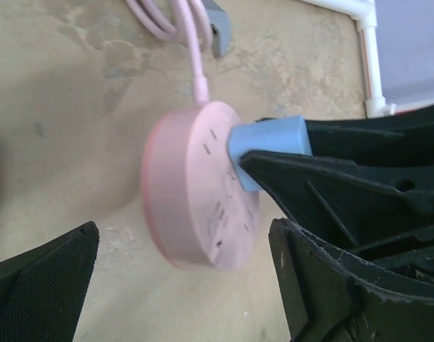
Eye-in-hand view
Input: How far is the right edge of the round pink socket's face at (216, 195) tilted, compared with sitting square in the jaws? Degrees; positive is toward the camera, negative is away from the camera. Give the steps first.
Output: Normal (right, down, forward): x=0.85, y=-0.09, z=-0.52
Line between the fingertips: x=1.00, y=0.01, z=0.05
Result: -55
